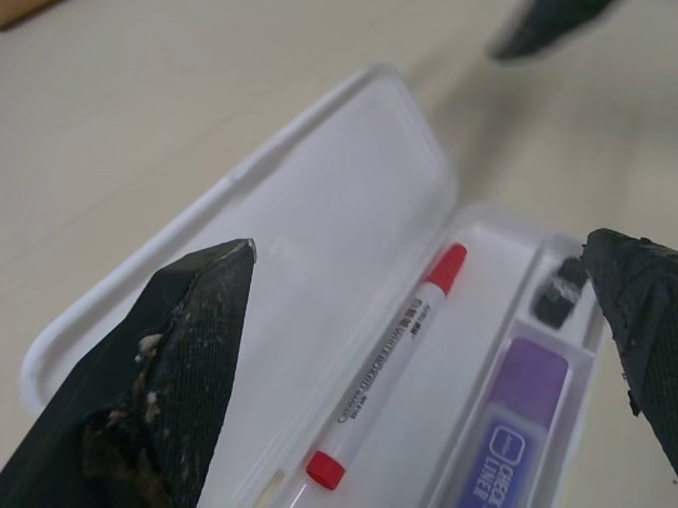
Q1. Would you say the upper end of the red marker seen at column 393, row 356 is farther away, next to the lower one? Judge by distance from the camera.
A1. yes

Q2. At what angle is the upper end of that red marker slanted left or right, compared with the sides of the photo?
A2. 31° right

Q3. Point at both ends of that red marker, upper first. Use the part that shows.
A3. column 460, row 244 and column 317, row 482

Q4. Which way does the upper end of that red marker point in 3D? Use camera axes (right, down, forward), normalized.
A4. [0.54, -0.67, 0.51]

